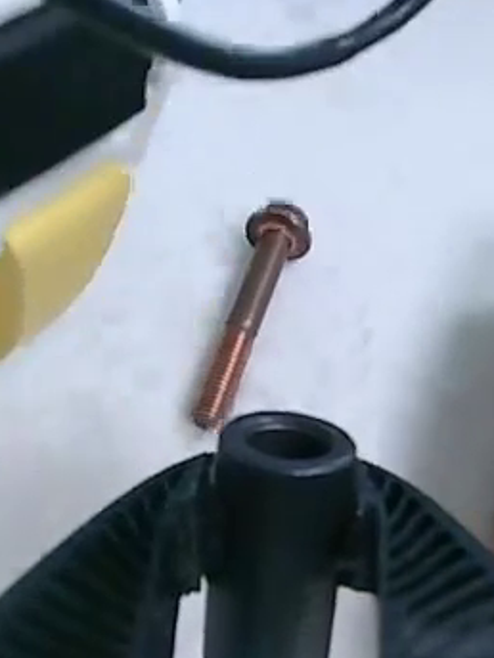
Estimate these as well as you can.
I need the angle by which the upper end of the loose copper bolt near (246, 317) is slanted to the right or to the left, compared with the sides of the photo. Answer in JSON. {"direction": "right", "degrees": 21}
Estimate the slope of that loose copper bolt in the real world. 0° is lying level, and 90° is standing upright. 2 degrees
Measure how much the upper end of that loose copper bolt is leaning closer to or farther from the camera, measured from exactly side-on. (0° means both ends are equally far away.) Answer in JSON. {"direction": "farther", "degrees": 40}
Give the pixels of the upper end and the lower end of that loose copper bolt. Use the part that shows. (289, 204) and (203, 429)
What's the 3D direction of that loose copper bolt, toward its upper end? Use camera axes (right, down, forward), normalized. (0.28, -0.73, 0.62)
